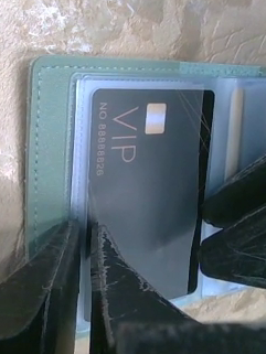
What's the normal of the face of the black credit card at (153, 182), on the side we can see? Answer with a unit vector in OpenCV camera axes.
x=0.50, y=0.23, z=-0.83
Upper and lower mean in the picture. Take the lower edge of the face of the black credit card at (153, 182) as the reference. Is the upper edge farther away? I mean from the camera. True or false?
False
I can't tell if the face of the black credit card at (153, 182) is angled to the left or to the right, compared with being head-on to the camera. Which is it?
To the right
